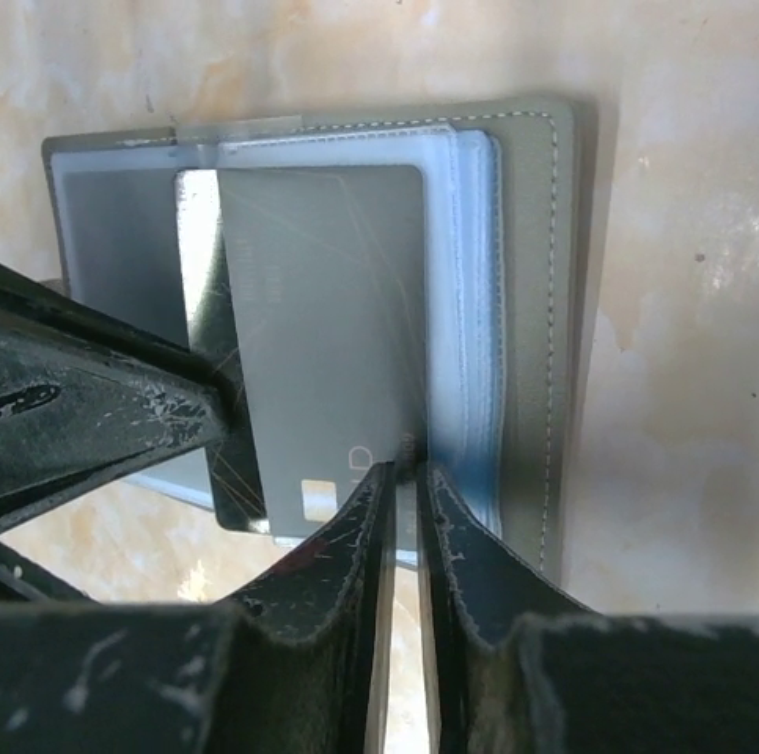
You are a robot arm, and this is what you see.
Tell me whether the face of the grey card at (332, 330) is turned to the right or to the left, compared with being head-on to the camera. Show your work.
Normal (right, down, forward): (-0.46, 0.22, -0.86)
Result: left
